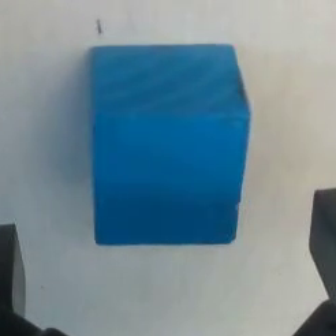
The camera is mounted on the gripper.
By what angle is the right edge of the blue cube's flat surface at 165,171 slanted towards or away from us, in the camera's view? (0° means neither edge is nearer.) 3 degrees away
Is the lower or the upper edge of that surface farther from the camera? Lower
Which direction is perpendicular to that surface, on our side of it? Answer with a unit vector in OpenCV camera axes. x=0.05, y=0.51, z=-0.86
